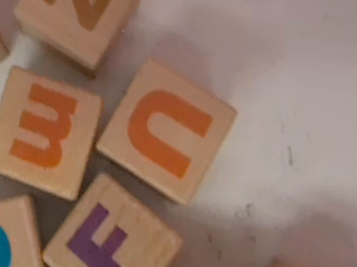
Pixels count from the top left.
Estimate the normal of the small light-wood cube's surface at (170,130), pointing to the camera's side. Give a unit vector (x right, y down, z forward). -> [0.02, -0.13, -0.99]
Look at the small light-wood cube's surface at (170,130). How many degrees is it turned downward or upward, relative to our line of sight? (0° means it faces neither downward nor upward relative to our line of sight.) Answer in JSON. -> {"direction": "up", "degrees": 8}
